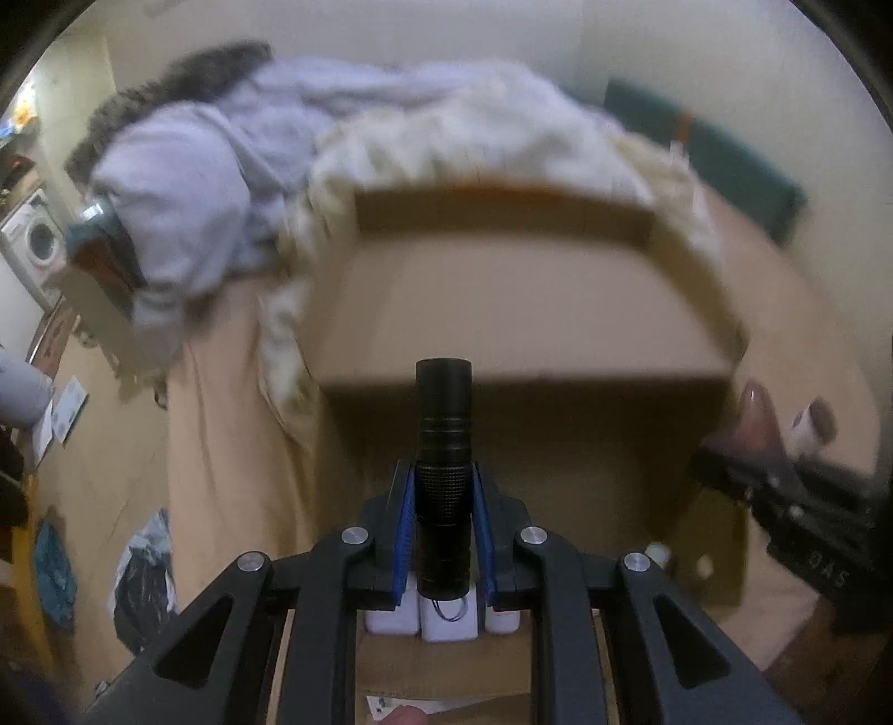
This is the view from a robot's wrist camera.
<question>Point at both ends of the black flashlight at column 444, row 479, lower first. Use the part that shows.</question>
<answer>column 440, row 600 and column 447, row 358</answer>
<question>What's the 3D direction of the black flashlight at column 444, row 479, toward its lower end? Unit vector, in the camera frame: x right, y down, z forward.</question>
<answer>[-0.03, 0.99, -0.15]</answer>
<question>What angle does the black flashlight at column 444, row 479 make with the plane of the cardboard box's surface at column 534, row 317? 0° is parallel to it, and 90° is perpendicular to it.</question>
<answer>34 degrees</answer>
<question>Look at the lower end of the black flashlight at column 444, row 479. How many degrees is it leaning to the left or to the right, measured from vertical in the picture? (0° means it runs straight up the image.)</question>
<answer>2 degrees to the left</answer>
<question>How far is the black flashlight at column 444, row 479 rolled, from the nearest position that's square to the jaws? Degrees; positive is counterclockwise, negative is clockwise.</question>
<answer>-1</answer>
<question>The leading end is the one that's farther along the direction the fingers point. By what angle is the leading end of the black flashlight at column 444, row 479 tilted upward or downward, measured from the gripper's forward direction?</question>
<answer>69 degrees upward</answer>
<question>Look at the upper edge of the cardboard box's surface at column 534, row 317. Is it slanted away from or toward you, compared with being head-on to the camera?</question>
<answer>away from me</answer>
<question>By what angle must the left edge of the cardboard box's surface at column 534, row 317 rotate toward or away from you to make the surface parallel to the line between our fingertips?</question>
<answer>turn it 1 degree toward me</answer>
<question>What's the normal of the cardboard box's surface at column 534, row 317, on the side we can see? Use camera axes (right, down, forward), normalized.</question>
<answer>[0.01, -0.67, -0.74]</answer>
